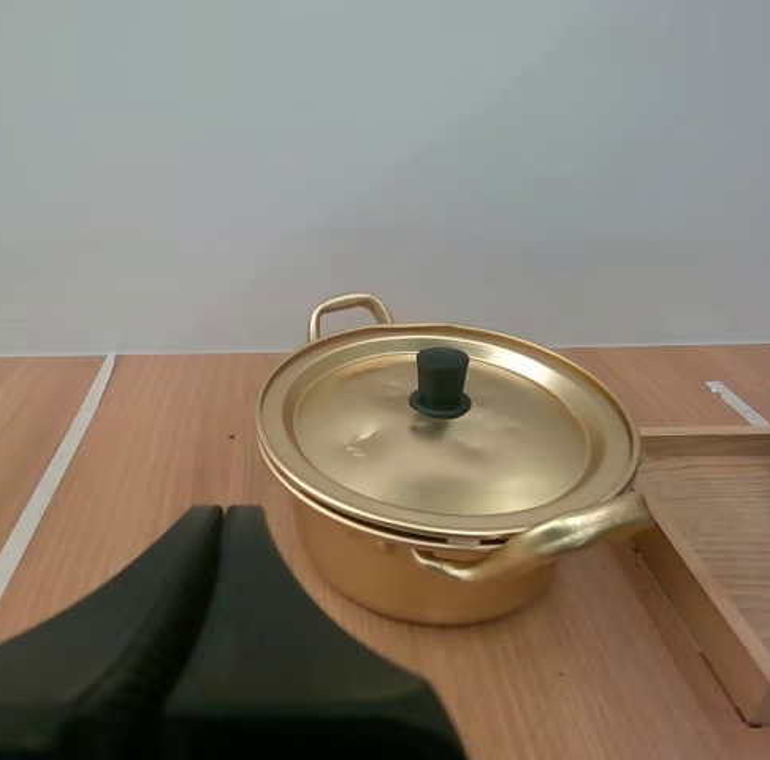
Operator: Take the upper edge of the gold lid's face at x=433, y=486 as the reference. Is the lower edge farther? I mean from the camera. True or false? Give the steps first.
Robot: Normal (right, down, forward): [0.03, -0.86, -0.51]
Result: false
